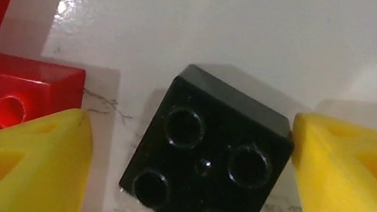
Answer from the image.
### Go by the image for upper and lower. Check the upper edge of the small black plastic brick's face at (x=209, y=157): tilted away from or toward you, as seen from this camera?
toward

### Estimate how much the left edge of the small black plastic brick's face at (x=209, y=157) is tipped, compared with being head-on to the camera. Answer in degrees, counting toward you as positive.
-8

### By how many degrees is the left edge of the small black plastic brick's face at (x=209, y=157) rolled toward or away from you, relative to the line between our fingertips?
9 deg away

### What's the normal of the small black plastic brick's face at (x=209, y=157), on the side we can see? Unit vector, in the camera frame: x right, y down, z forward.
(-0.17, 0.24, -0.95)

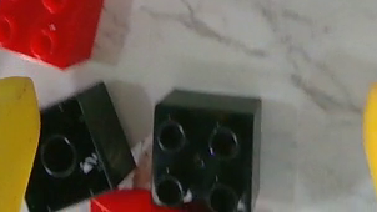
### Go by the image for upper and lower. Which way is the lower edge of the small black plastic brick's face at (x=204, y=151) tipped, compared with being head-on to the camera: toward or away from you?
away

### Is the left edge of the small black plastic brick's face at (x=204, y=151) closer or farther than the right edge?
farther

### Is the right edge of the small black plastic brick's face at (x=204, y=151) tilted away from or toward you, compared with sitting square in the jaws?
toward

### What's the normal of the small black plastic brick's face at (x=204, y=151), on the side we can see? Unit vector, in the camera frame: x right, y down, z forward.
(-0.25, 0.20, -0.95)

